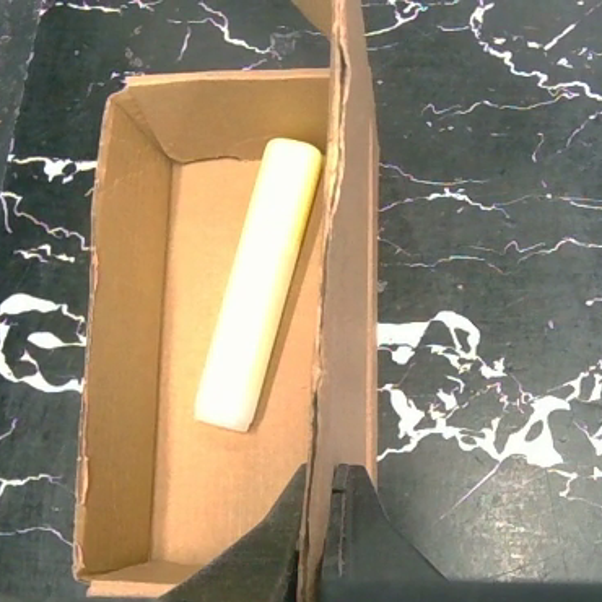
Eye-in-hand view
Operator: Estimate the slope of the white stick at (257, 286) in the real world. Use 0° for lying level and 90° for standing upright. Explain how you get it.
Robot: Ends: upper (296, 140); lower (221, 427)
Axis, lower to upper (right, down, forward): (0.25, -0.95, 0.18)
Up: (-0.18, -0.30, -0.94)
Result: 4°
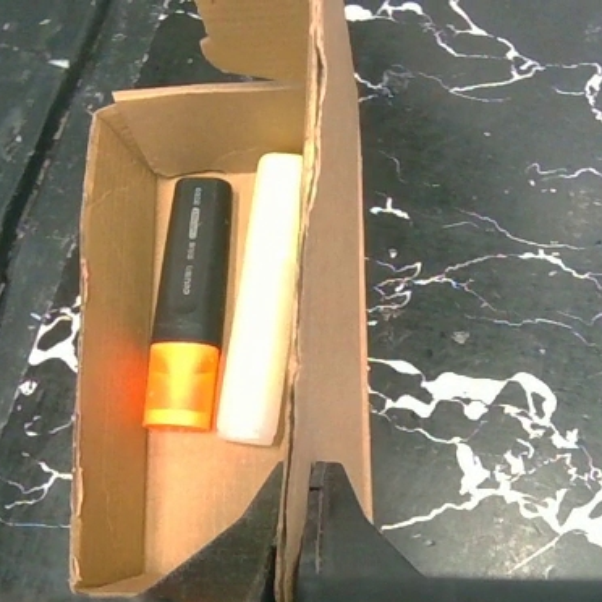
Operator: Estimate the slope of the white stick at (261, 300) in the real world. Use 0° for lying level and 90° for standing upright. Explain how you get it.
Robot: Ends: lower (242, 443); upper (281, 151)
Axis, upper to lower (right, down, forward): (-0.13, 0.97, -0.20)
Up: (-0.14, -0.34, -0.93)
Result: 8°
